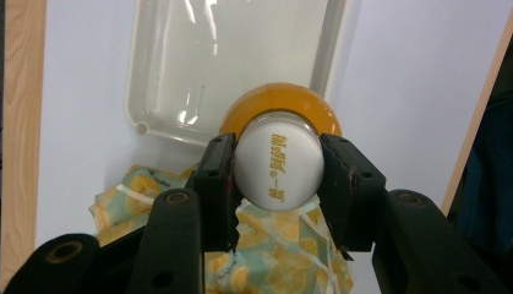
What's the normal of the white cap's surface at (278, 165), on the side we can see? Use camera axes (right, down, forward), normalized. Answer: (-0.07, 0.21, -0.98)
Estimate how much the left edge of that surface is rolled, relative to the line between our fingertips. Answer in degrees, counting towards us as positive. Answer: -5
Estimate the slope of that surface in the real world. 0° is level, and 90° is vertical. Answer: 2°
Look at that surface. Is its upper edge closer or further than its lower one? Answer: closer
